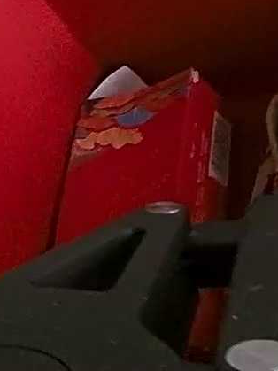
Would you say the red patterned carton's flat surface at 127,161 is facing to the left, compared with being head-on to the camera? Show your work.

Normal (right, down, forward): [-0.59, -0.39, -0.71]
Result: yes

